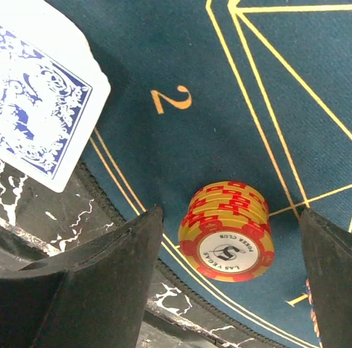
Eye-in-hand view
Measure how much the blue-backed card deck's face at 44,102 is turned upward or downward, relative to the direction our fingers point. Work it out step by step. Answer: Normal (right, down, forward): (-0.30, 0.54, -0.78)
Fingers: (0.13, -0.75, 0.64)
Result: 16 degrees upward.
